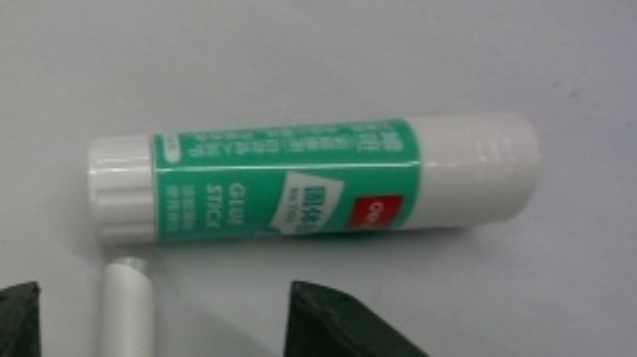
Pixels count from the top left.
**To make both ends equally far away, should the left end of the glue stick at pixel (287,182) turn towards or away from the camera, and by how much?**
turn it 18 degrees away from the camera

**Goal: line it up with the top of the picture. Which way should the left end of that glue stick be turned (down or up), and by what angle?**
turn it 4 degrees up

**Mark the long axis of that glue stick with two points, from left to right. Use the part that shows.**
(89,196) and (538,165)

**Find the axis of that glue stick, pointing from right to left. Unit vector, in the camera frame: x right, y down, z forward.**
[-0.95, 0.04, -0.32]

